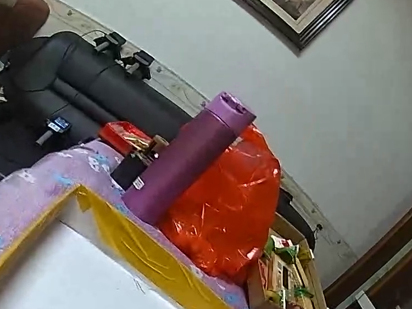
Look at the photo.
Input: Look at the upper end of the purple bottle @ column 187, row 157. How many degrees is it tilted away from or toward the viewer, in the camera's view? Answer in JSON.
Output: {"direction": "away", "degrees": 2}
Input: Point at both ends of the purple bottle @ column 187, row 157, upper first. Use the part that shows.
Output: column 241, row 102 and column 135, row 215
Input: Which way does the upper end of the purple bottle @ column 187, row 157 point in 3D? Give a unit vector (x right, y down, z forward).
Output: (0.68, -0.73, 0.08)
